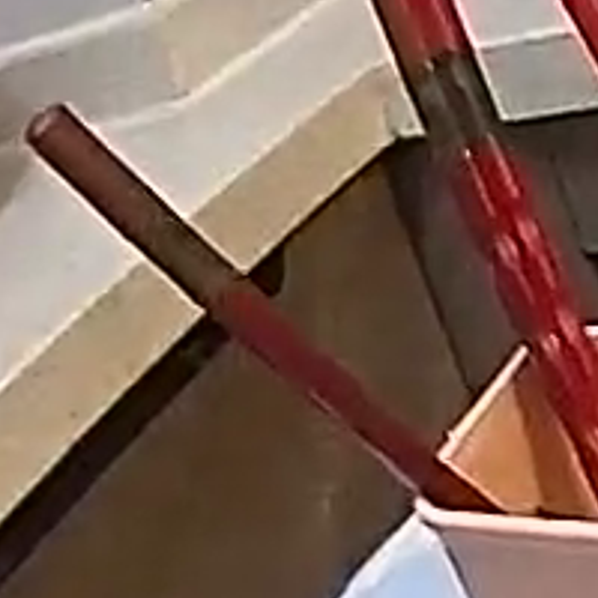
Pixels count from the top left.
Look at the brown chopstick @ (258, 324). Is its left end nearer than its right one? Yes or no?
yes
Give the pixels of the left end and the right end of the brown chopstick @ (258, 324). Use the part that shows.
(36, 114) and (491, 528)
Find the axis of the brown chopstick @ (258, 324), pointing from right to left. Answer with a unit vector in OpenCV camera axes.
x=-0.71, y=-0.62, z=-0.33
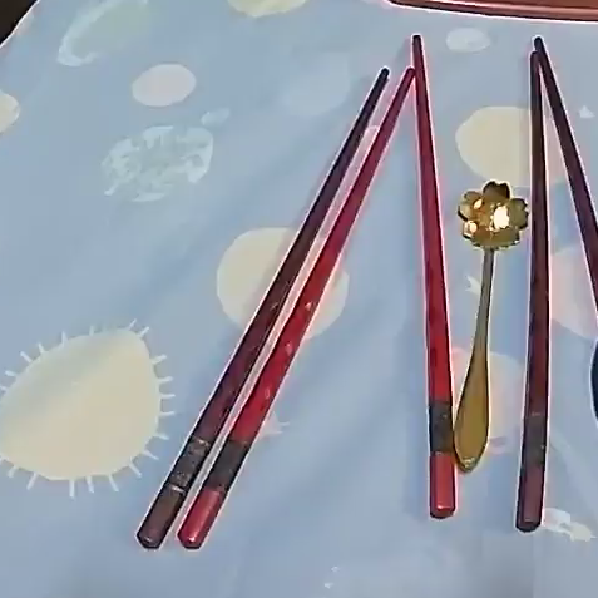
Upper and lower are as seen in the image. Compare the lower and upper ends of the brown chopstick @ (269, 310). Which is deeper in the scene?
upper
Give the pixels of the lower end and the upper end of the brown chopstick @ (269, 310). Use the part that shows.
(144, 546) and (387, 69)
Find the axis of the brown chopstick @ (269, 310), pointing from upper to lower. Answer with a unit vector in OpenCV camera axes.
x=-0.37, y=0.79, z=-0.49
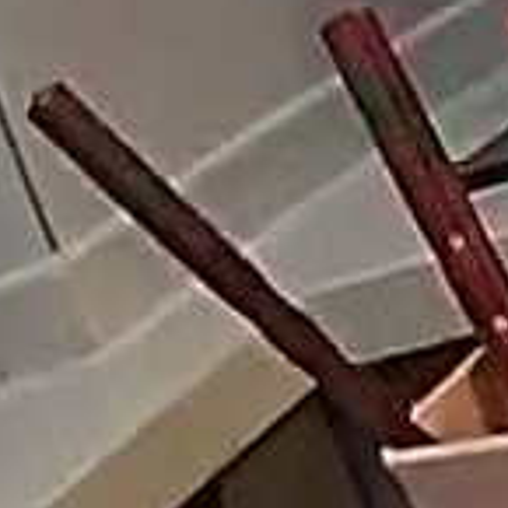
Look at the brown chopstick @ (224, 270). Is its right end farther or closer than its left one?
farther
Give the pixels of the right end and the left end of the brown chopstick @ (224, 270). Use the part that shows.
(416, 447) and (35, 93)
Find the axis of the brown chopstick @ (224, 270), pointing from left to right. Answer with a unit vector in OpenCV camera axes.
x=0.73, y=0.66, z=0.19
